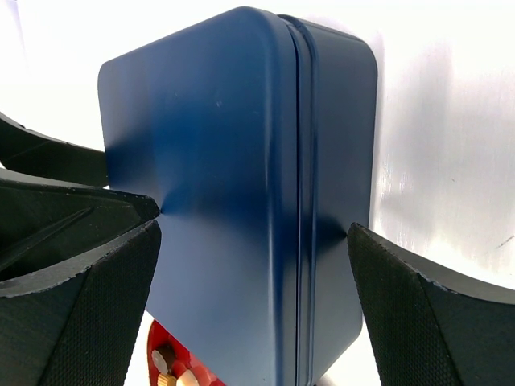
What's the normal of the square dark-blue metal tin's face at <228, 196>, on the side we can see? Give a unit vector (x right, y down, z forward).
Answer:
(-0.70, 0.18, -0.69)
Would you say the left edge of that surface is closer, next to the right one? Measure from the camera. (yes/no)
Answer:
No.
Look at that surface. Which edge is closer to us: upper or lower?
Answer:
The upper edge.
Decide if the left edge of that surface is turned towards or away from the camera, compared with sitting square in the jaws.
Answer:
Away from the camera.
